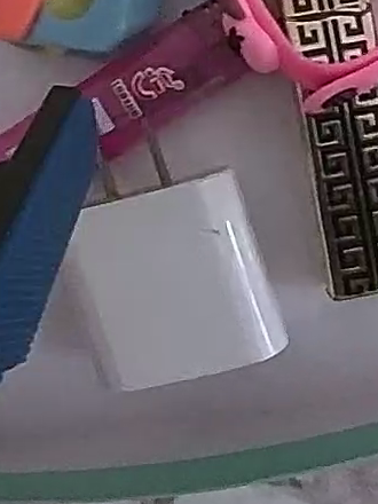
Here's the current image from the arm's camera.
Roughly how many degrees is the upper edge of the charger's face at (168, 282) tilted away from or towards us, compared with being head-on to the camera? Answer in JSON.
{"direction": "towards", "degrees": 13}
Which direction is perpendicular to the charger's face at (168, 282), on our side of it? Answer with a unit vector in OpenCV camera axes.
(-0.07, 0.19, -0.98)
